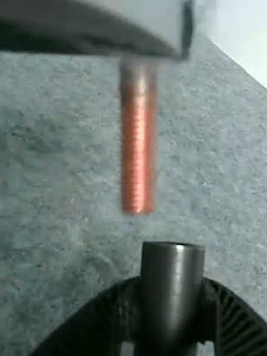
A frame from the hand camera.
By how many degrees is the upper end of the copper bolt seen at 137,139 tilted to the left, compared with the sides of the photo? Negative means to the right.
-1
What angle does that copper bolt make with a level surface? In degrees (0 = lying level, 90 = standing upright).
46°
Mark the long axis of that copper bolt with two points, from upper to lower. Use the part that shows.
138,59 and 136,213
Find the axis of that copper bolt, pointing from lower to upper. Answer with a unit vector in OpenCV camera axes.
x=0.02, y=-1.00, z=-0.03
